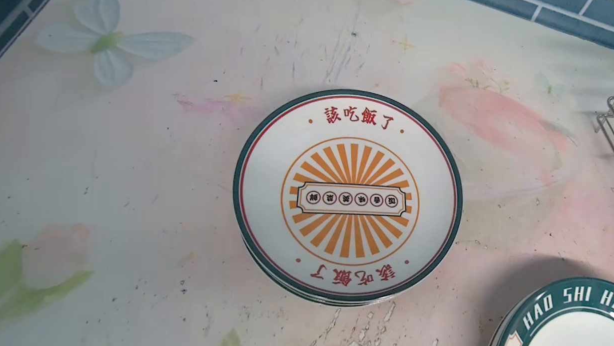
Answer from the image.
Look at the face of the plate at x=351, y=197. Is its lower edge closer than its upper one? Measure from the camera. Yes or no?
yes
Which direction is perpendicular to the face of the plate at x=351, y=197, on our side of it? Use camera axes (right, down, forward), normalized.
x=-0.08, y=-0.50, z=-0.86
